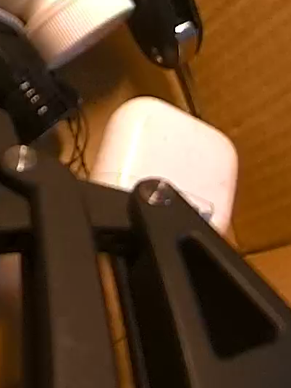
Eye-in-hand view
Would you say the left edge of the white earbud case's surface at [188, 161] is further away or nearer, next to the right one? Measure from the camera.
Nearer
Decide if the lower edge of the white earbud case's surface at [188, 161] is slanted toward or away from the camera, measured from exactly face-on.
Toward the camera
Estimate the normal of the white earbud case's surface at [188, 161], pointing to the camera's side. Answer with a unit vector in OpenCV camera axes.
[0.62, -0.25, -0.75]
